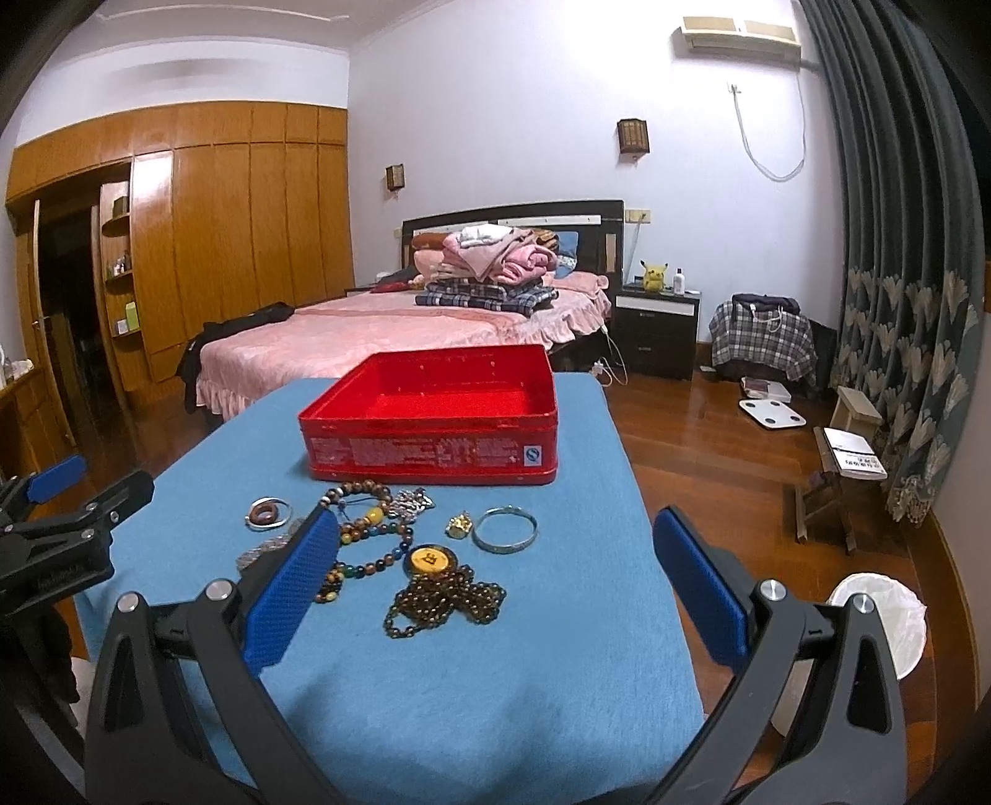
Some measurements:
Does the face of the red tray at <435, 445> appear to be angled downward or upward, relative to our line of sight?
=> down
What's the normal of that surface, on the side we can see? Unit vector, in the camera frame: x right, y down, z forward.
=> [-0.06, 0.37, -0.93]
